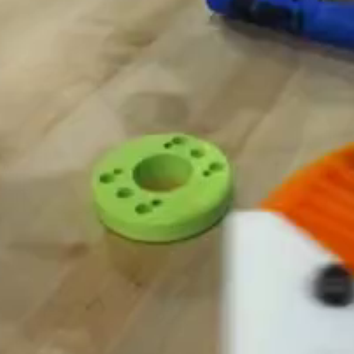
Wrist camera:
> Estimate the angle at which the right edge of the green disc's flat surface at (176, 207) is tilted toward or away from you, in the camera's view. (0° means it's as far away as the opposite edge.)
6° toward
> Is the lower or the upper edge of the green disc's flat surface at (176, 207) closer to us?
lower
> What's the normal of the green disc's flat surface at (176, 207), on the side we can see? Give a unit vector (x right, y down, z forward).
x=-0.06, y=-0.75, z=-0.66
